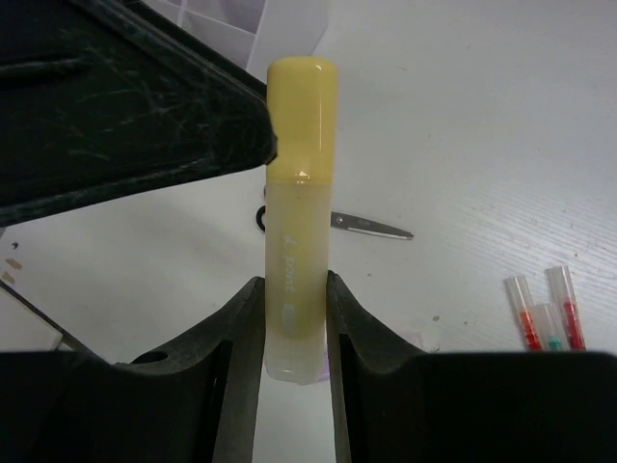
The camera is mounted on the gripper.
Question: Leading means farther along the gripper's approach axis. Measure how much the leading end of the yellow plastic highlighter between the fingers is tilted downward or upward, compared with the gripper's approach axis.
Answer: 52 deg up

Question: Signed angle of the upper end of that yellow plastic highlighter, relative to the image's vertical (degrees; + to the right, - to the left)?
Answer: 2

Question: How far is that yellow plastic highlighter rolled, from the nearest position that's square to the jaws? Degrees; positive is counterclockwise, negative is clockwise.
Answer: -4

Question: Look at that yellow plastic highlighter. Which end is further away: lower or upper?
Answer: lower

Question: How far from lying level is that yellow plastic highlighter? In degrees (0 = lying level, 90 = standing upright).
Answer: 23 deg

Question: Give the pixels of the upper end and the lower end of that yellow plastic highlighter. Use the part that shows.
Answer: (x=305, y=56) and (x=293, y=384)

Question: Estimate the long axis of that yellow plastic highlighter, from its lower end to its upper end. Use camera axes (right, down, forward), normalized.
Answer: x=0.04, y=-0.98, z=-0.20

